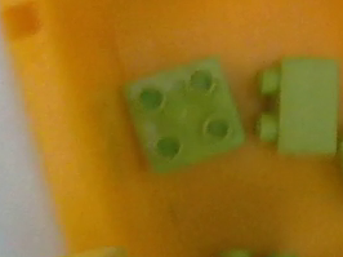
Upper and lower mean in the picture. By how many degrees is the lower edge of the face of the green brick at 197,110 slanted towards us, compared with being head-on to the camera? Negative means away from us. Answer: -4
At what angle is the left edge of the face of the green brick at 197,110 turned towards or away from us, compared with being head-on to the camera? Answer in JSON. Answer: {"direction": "towards", "degrees": 5}
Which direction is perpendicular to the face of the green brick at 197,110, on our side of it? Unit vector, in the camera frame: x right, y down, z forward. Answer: [0.05, 0.10, -0.99]
